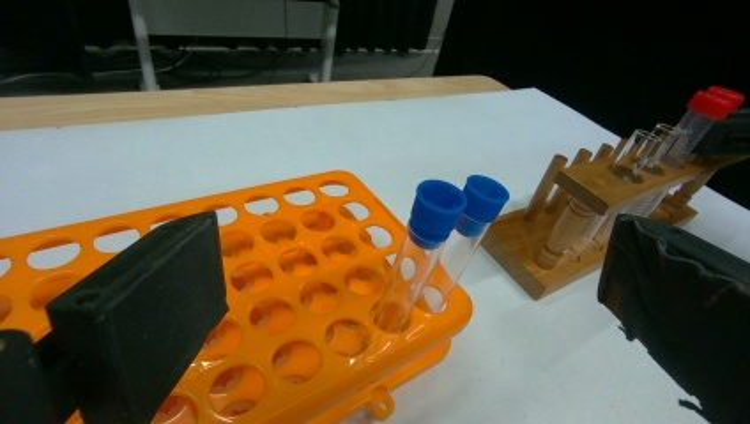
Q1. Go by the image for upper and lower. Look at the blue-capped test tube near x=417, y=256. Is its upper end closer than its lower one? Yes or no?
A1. yes

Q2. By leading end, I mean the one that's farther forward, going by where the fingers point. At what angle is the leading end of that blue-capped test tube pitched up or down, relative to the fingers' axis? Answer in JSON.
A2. {"direction": "down", "degrees": 65}

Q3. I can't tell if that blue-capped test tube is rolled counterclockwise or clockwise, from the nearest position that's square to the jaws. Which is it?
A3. clockwise

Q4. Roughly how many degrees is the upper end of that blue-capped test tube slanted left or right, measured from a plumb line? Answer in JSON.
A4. {"direction": "none", "degrees": 0}

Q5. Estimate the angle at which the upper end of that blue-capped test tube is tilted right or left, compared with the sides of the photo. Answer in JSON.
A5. {"direction": "right", "degrees": 22}

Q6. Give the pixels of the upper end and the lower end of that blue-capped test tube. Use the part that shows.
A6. x=447, y=182 and x=386, y=332

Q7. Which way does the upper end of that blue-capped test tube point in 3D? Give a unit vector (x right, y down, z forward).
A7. x=0.19, y=-0.72, z=-0.66

